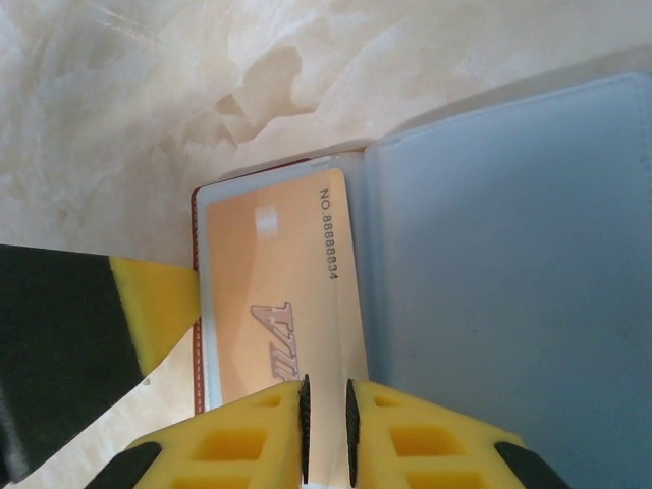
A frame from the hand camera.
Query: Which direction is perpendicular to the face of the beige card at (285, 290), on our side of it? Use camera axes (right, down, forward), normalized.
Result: x=-0.53, y=0.00, z=-0.85
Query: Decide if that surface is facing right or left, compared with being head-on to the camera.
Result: left
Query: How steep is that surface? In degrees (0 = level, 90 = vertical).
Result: 2 degrees
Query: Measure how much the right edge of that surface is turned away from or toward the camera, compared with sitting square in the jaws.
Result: 32 degrees toward
